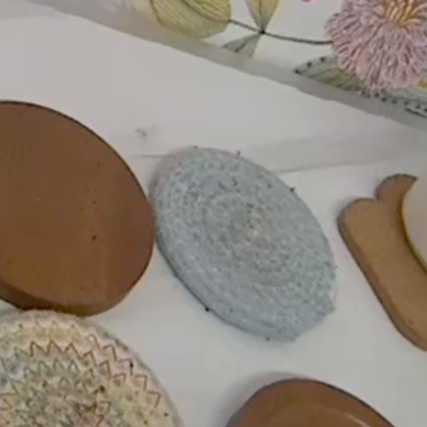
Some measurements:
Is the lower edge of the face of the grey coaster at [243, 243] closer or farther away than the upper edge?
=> closer
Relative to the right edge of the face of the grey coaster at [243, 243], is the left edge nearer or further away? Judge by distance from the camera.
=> nearer
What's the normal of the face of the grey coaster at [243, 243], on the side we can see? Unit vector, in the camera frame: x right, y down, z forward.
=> [0.50, -0.61, -0.62]
